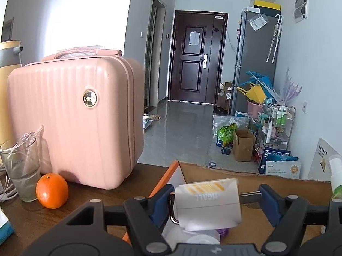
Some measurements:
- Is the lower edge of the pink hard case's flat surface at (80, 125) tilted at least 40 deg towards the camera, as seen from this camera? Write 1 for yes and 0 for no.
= 0
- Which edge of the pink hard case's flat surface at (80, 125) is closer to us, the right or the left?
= Right.
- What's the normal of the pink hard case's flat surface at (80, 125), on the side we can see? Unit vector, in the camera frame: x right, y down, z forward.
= (-0.17, 0.34, -0.93)
